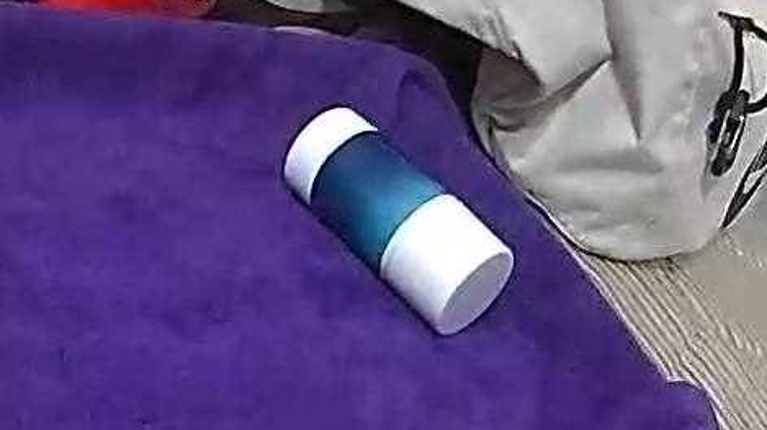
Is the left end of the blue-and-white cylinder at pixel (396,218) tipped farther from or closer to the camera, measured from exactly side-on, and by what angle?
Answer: 24 degrees farther.
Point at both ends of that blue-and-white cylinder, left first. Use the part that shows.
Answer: (301,129) and (487,311)
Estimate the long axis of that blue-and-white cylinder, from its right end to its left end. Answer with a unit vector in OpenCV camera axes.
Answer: x=-0.66, y=-0.62, z=0.42
